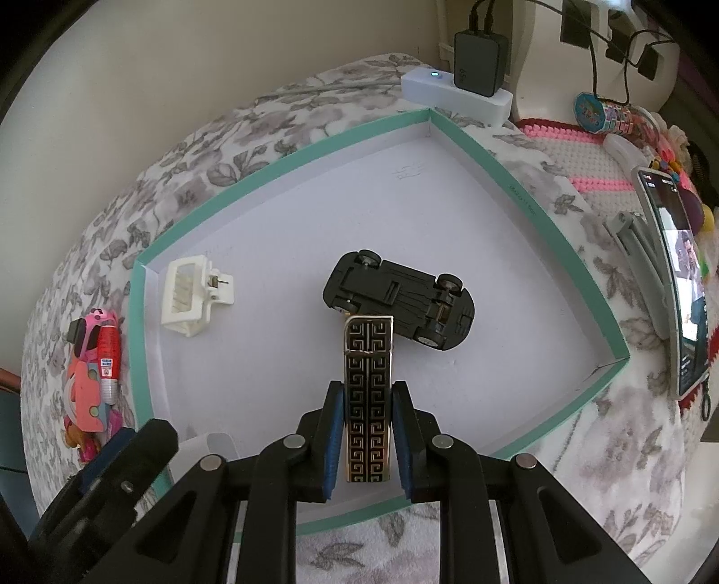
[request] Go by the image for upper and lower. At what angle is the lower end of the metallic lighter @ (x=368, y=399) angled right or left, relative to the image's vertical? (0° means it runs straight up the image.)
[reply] left by 1 deg
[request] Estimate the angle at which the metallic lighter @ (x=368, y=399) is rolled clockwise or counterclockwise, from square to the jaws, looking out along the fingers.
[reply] 0 deg
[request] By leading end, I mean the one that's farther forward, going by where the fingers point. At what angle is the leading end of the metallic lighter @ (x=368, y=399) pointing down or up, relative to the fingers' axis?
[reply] up by 73 deg
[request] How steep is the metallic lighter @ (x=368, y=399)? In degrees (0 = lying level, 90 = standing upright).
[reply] 16 deg
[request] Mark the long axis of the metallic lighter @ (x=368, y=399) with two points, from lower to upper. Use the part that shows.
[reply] (x=367, y=482) and (x=369, y=315)
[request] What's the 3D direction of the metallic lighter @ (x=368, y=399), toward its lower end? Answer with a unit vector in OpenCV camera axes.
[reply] (-0.01, 0.99, -0.13)
